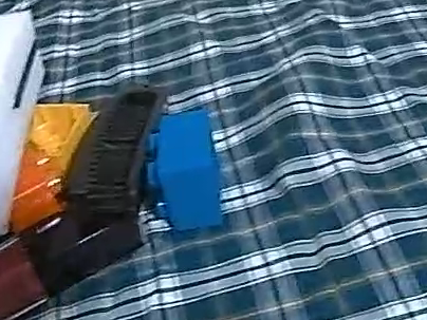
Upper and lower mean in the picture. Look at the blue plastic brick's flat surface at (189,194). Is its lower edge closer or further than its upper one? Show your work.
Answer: Normal (right, down, forward): (0.06, 0.65, -0.76)
Result: Further
